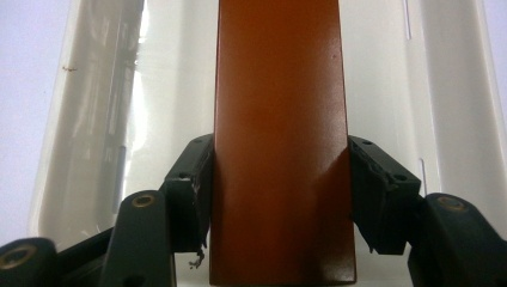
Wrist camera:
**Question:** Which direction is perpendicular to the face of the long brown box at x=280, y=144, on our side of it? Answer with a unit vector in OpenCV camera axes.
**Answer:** (0.02, -0.17, -0.99)

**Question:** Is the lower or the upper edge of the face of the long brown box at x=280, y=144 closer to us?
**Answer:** the lower edge

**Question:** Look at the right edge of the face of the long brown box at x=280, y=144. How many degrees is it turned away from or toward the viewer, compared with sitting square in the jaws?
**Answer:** 0 deg

